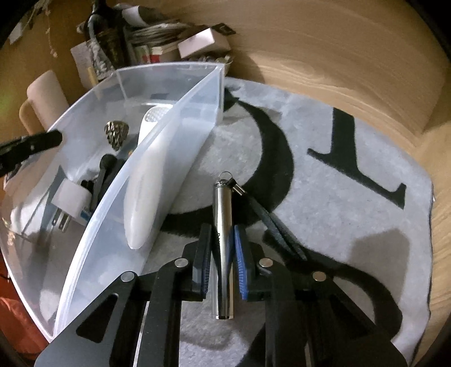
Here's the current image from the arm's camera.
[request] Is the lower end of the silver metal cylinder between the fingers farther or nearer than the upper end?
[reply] nearer
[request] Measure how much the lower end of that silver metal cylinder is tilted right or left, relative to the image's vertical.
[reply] 0°
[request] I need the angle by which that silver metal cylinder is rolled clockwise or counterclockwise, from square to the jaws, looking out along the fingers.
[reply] 0°
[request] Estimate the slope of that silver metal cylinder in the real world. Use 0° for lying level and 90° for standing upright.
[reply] 4°
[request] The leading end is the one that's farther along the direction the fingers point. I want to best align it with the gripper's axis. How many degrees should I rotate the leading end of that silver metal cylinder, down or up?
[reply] turn it 46° down
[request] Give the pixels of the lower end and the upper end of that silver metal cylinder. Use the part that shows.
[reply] [222, 319] and [223, 179]
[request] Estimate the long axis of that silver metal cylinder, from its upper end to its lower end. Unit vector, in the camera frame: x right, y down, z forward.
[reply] x=0.01, y=0.87, z=-0.50
